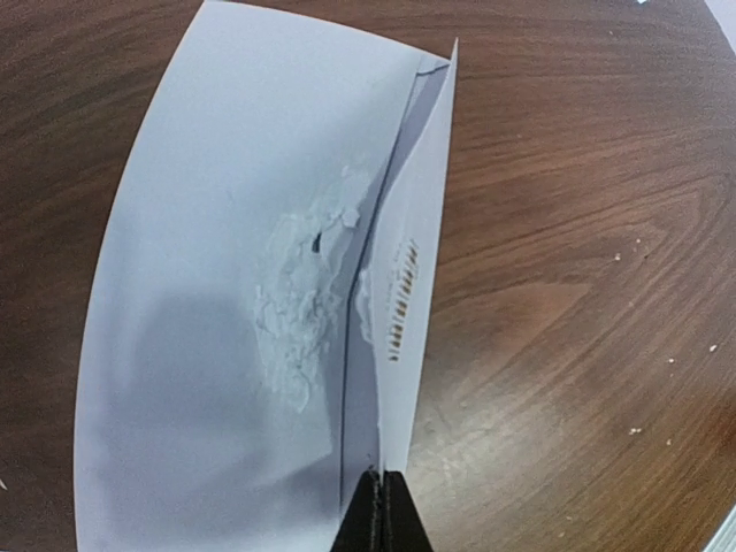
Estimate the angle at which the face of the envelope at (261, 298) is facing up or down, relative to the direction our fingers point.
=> 29 degrees up
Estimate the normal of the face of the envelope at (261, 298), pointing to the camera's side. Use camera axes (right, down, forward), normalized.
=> [0.25, -0.11, -0.96]
